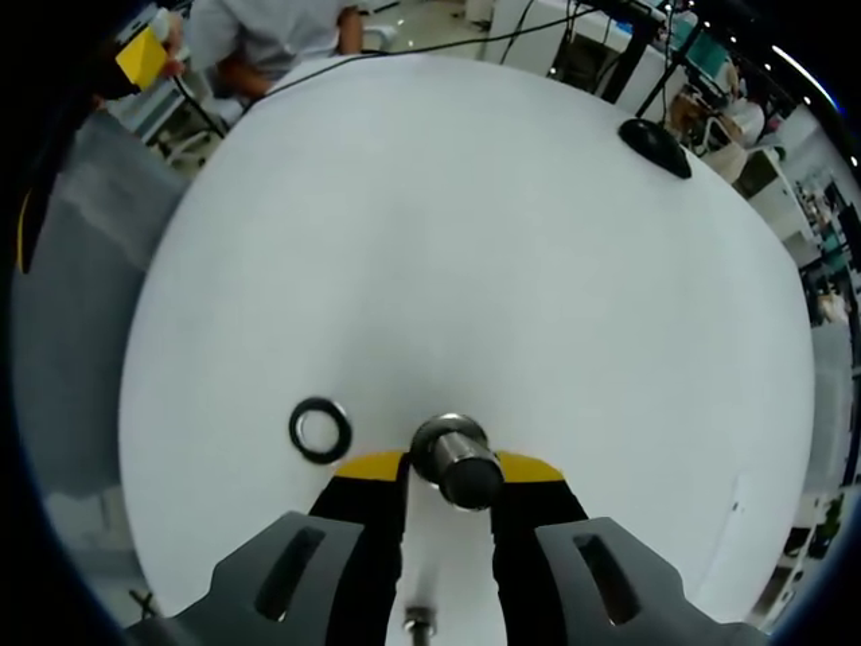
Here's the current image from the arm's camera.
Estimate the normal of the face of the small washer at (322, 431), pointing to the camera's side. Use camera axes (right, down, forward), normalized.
(0.03, -0.25, -0.97)

